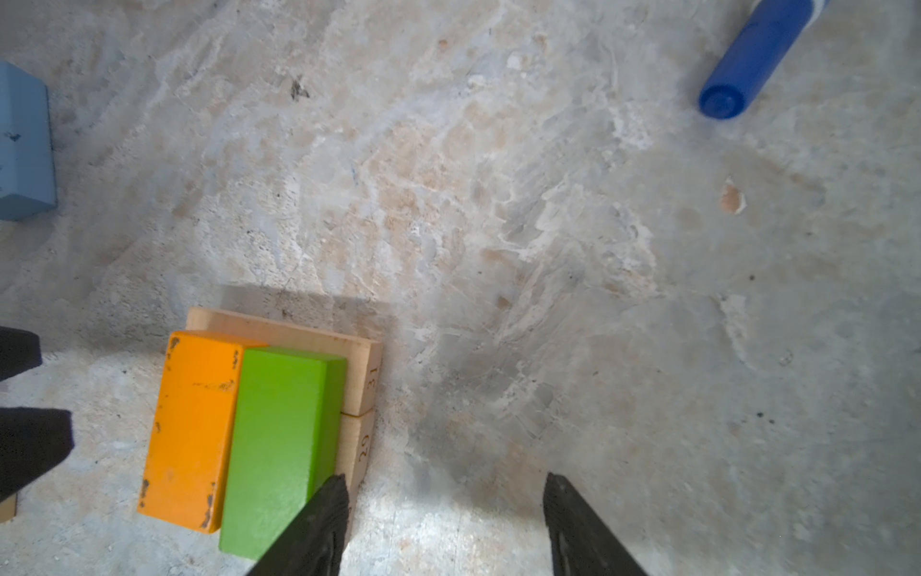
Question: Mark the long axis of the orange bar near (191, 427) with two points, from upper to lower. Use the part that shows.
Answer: (205, 331) and (175, 540)

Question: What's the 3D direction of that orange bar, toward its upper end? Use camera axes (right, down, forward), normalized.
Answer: (0.11, -0.99, 0.12)

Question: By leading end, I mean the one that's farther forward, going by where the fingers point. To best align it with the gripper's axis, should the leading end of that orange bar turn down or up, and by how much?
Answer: Turn it 60° down

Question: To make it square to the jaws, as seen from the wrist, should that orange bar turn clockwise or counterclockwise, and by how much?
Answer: Turn it 8° counterclockwise

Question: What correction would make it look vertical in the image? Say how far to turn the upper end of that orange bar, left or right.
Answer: Turn it 8° left

